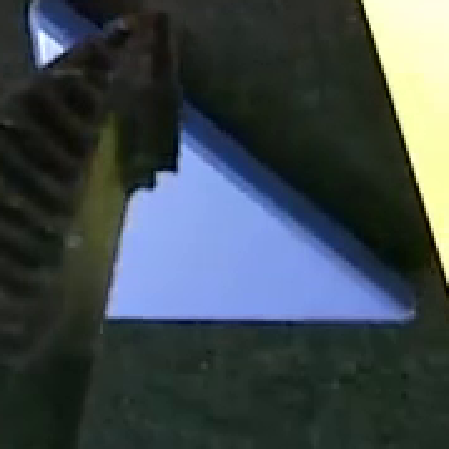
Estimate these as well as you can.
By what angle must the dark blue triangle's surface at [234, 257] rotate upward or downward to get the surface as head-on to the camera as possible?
turn it 37 degrees upward
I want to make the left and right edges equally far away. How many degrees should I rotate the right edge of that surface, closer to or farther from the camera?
turn it 13 degrees farther from the camera
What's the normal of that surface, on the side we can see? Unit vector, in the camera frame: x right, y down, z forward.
[-0.18, 0.57, -0.80]
